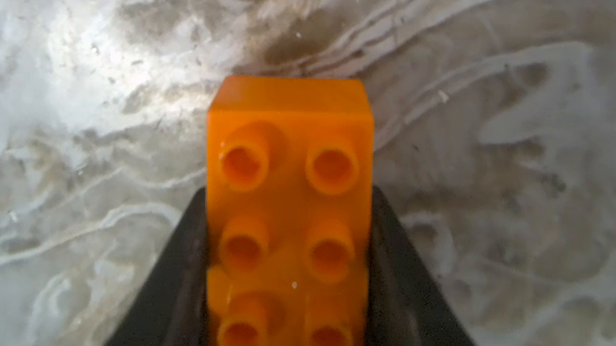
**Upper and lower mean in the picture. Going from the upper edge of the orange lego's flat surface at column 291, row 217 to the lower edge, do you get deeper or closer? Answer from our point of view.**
deeper

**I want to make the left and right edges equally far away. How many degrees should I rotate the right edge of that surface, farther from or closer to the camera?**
turn it farther from the camera by 2°

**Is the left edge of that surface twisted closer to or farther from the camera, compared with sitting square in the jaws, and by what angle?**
farther by 3°

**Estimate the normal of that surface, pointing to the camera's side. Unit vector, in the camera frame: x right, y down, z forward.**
(0.01, 0.46, -0.89)

